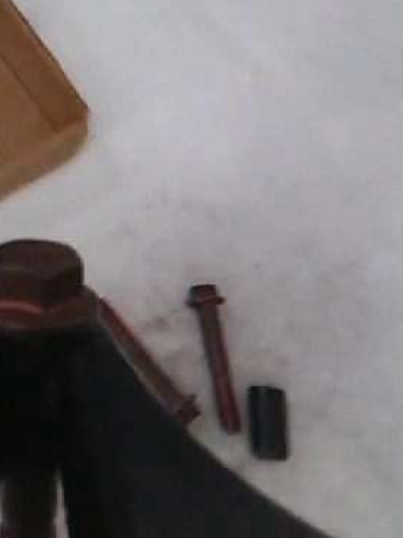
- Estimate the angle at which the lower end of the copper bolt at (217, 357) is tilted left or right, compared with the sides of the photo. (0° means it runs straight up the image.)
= 12 degrees right
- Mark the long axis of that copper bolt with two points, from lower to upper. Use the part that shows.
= (232, 434) and (202, 285)
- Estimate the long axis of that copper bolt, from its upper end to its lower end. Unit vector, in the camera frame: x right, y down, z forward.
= [0.17, 0.96, -0.20]
